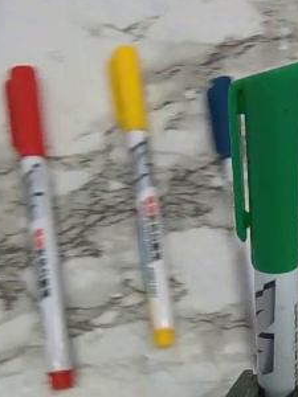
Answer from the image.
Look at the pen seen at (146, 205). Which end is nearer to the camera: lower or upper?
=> The lower end.
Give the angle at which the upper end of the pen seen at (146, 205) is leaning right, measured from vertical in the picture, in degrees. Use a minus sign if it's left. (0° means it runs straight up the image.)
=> -8
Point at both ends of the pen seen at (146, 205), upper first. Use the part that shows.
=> (124, 45) and (166, 346)
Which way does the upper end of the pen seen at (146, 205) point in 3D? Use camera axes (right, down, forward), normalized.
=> [-0.10, -0.93, 0.36]
